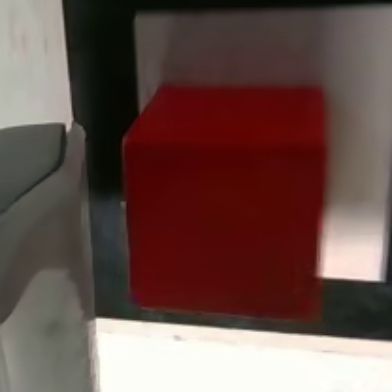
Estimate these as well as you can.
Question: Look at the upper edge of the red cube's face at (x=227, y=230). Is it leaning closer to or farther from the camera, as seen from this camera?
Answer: Closer

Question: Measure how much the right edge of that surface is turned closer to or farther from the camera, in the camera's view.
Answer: 8° closer

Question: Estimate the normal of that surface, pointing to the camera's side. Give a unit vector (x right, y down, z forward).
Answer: (-0.16, 0.34, -0.93)

